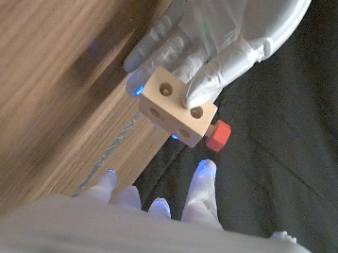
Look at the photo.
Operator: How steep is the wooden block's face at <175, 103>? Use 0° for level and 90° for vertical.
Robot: 82°
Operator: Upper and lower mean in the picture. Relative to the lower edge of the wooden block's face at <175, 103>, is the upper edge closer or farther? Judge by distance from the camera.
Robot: Farther
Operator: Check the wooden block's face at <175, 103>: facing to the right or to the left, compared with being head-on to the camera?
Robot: To the right
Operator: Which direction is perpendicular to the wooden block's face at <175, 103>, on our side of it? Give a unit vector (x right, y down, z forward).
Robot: (0.11, -0.35, -0.93)
